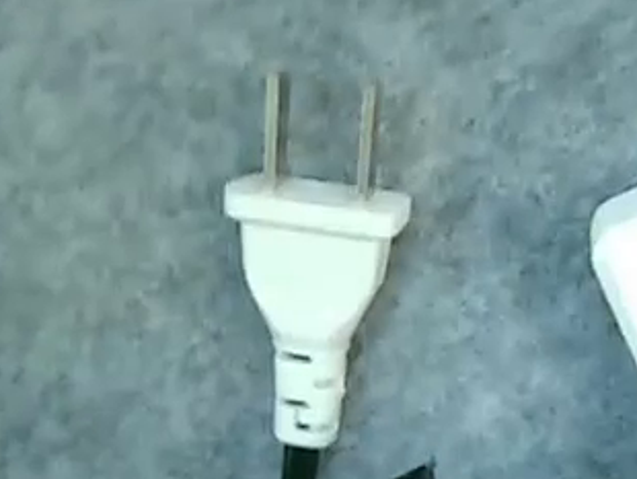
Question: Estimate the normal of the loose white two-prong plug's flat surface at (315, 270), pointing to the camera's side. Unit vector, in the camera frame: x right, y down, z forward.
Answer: x=-0.24, y=0.28, z=-0.93

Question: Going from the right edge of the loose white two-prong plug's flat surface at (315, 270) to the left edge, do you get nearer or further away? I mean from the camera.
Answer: Further away.

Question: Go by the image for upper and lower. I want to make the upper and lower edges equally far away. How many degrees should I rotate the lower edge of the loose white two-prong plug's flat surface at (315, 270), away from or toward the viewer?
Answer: Turn it toward the viewer by 19°.

